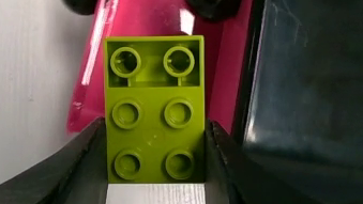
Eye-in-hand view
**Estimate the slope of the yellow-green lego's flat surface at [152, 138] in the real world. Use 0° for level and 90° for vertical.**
7°

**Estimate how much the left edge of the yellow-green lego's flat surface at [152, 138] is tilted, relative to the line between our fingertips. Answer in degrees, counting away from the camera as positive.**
-3

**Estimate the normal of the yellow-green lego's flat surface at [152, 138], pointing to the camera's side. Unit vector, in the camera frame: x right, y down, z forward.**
x=0.06, y=0.03, z=-1.00

